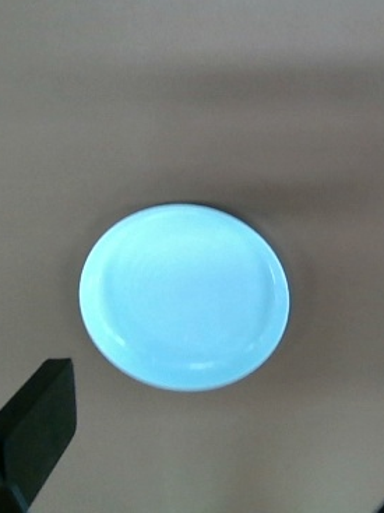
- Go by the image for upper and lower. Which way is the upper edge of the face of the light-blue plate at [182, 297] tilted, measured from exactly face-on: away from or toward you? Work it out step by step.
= Normal (right, down, forward): [-0.13, 0.42, -0.90]
Result: toward me
